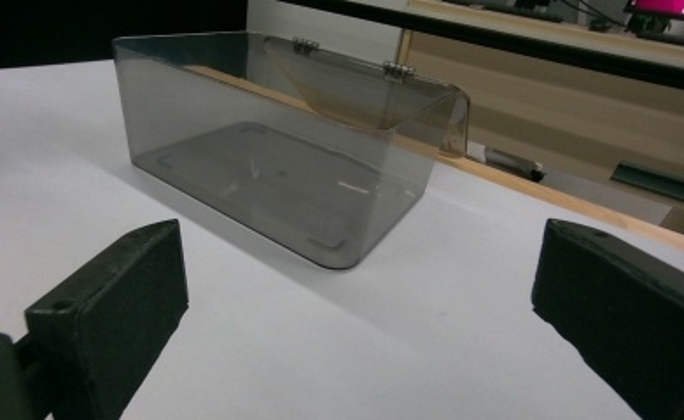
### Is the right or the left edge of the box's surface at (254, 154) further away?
Left

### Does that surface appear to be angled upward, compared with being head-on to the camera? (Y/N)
N

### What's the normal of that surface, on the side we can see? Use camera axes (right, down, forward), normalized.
(-0.48, 0.40, -0.78)

